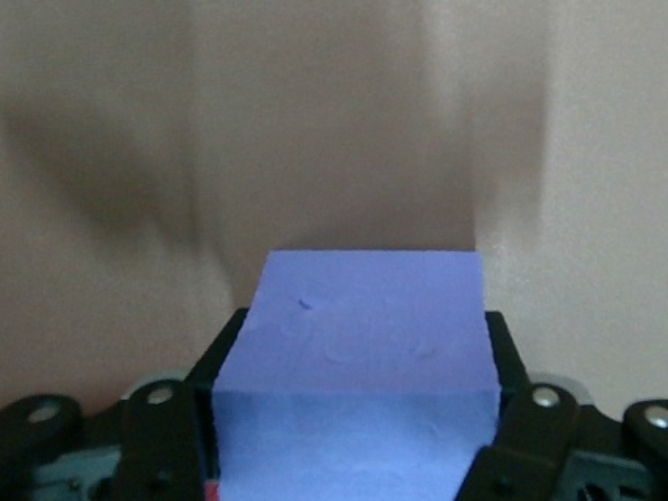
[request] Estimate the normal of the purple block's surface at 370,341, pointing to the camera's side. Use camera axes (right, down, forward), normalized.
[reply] x=-0.01, y=-0.87, z=-0.49
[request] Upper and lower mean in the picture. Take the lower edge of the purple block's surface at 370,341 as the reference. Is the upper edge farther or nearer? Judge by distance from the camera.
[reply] Farther.
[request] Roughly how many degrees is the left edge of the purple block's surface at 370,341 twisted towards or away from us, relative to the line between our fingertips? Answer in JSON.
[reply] {"direction": "towards", "degrees": 3}
